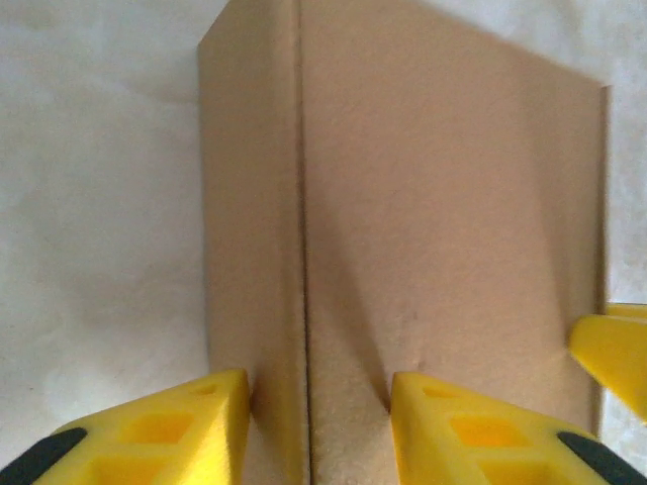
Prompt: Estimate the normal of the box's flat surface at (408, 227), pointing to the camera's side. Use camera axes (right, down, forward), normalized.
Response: x=0.56, y=0.01, z=-0.83

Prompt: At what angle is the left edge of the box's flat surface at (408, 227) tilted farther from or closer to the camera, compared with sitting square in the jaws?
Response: 33 degrees closer to the camera

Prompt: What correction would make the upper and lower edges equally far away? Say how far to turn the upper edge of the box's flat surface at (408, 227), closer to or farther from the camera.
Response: Turn it 2 degrees closer to the camera

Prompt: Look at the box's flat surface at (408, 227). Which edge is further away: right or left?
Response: The right edge

